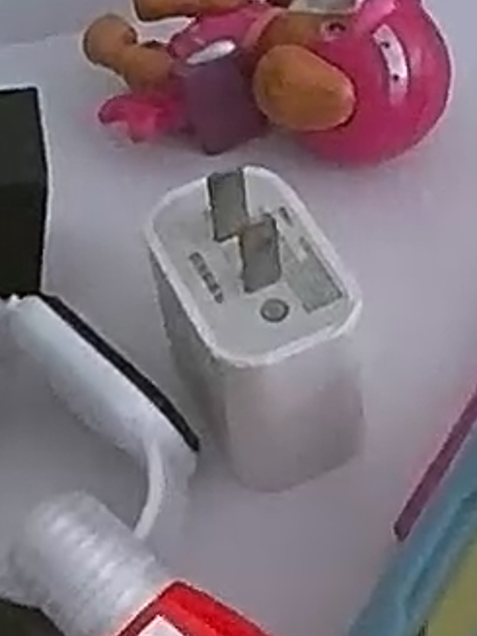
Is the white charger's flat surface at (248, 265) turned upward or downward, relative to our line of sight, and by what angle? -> 39° up
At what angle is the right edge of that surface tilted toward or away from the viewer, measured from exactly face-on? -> 7° toward
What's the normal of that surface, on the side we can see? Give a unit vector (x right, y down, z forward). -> (-0.10, -0.59, -0.80)
